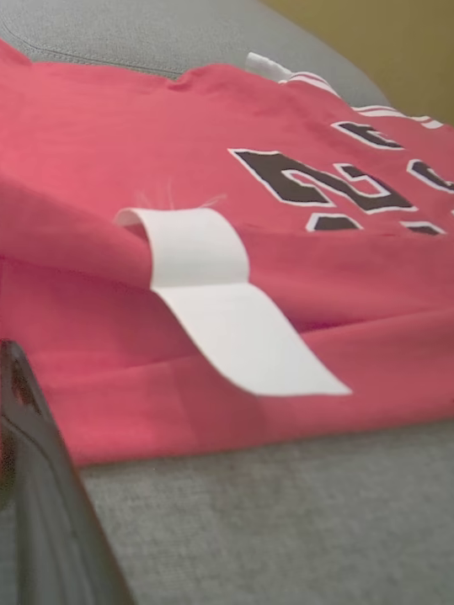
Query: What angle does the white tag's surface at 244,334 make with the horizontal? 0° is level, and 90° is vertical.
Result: 9°
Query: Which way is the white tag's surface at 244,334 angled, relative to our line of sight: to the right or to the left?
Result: Right
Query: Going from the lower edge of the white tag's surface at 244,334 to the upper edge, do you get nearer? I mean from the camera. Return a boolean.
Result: False
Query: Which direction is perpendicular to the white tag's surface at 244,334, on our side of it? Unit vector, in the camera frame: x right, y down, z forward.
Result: [0.38, -0.70, -0.61]
